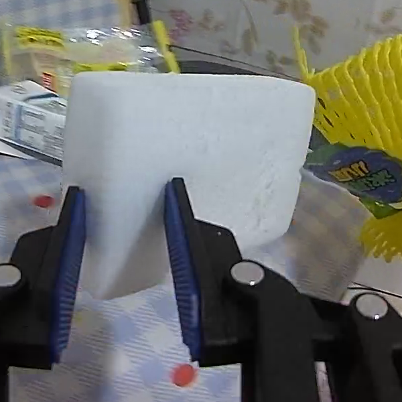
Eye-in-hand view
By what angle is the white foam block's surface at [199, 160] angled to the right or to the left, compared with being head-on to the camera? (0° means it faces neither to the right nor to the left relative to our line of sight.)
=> right by 42 degrees
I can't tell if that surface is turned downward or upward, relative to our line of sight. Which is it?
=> down
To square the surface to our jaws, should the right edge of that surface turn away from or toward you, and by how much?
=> turn it toward me by 29 degrees
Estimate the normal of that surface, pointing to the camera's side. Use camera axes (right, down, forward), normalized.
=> x=0.64, y=0.34, z=-0.69
